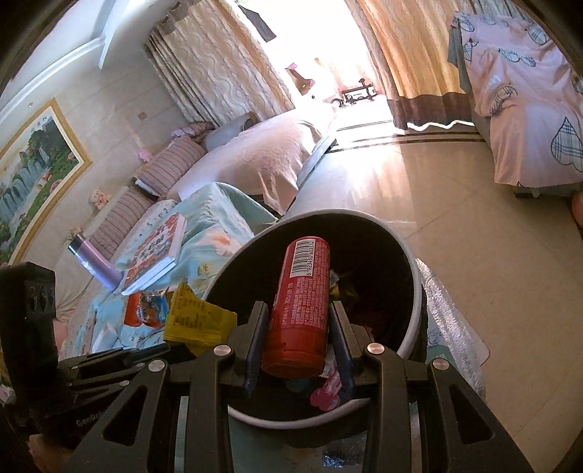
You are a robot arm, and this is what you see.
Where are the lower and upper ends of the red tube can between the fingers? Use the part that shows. column 291, row 379 and column 310, row 236
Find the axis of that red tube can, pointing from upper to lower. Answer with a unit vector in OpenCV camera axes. [-0.14, 0.63, -0.76]
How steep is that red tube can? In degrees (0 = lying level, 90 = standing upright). 4 deg
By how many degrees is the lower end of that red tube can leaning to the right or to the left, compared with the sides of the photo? to the left by 8 deg
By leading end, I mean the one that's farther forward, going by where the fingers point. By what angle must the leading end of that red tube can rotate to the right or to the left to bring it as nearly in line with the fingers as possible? turn it to the left by 8 deg
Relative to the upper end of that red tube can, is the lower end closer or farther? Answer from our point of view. closer
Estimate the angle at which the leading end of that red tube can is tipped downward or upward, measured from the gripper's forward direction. upward by 28 deg
